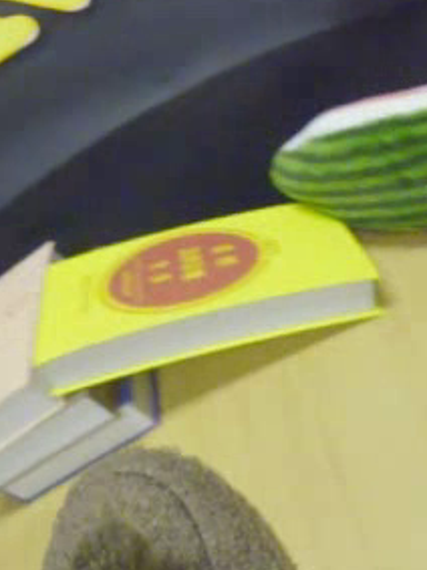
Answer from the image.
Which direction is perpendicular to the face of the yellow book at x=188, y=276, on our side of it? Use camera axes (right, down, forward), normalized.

[-0.22, -0.83, -0.51]

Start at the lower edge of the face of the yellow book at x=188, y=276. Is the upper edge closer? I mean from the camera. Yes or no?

No

